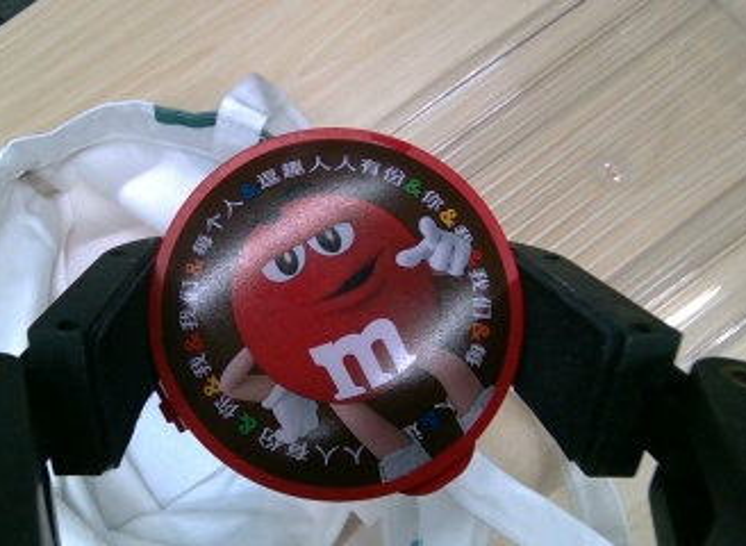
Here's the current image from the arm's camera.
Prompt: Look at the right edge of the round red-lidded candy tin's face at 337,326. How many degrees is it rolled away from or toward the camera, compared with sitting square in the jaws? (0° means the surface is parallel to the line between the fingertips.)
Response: 1° toward

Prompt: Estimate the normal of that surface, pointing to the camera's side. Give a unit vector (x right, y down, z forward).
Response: [0.13, -0.09, -0.99]

